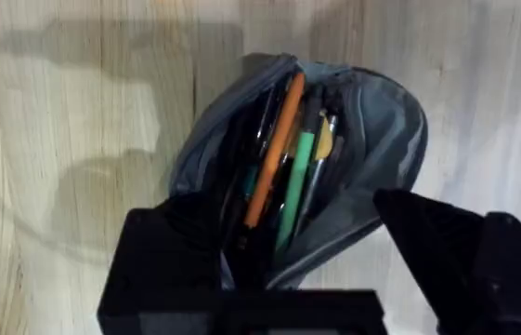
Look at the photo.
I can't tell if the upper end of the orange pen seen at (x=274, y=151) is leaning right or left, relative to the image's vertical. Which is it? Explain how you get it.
Ends: upper (x=301, y=72); lower (x=248, y=227)
Result: Right
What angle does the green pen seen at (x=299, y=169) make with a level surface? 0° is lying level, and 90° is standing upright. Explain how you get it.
Ends: upper (x=319, y=84); lower (x=280, y=250)
Axis, lower to upper (right, down, forward): [0.20, -0.97, -0.15]
Up: [0.28, 0.20, -0.94]
Result: 0°
